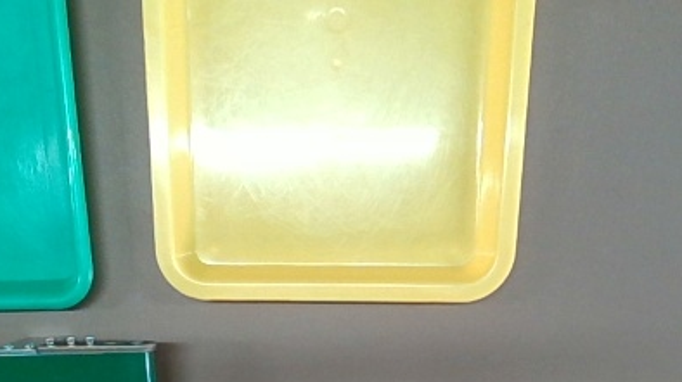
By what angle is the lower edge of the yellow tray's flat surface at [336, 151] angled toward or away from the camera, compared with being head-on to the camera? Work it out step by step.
Normal (right, down, forward): (0.01, -0.04, -1.00)
Result: 5° toward
